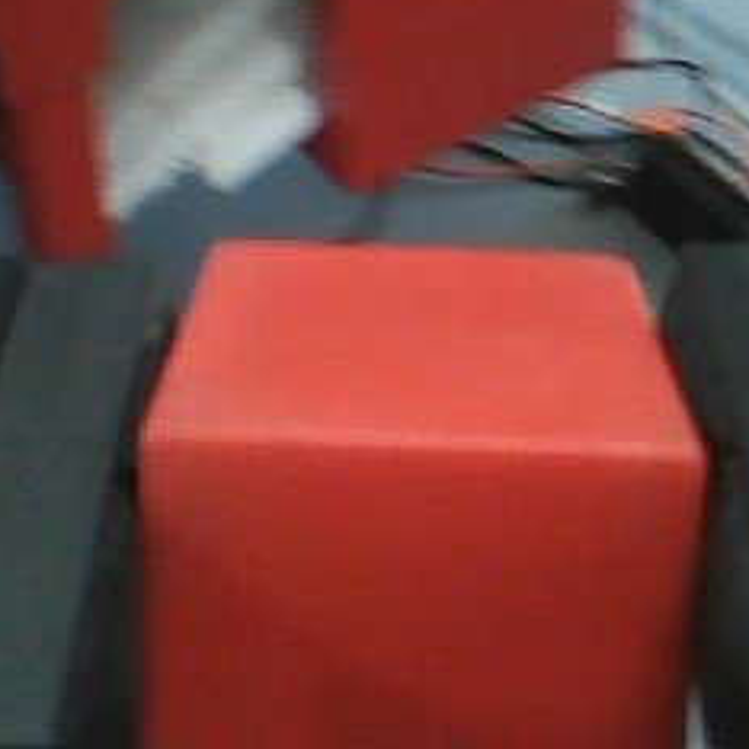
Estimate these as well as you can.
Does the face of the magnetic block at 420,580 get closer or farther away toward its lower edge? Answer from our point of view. farther away
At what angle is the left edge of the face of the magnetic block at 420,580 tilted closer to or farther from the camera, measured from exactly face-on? closer to the camera by 2°
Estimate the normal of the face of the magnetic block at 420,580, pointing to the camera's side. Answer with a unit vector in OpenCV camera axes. [0.00, 0.50, -0.86]
